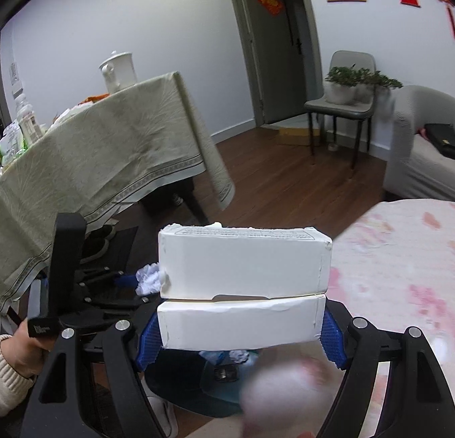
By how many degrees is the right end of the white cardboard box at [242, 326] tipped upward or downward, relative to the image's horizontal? upward by 2 degrees
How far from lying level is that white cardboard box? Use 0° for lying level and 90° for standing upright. 13 degrees
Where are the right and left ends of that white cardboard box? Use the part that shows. [327, 317] and [157, 323]
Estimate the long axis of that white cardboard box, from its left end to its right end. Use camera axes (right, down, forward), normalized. x=1.00, y=0.01, z=0.02
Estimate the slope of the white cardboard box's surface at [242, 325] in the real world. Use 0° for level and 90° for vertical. 52 degrees
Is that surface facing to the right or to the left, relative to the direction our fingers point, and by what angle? to the right by 5 degrees
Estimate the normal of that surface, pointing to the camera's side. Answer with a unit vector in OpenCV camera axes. x=0.02, y=0.03, z=-1.00
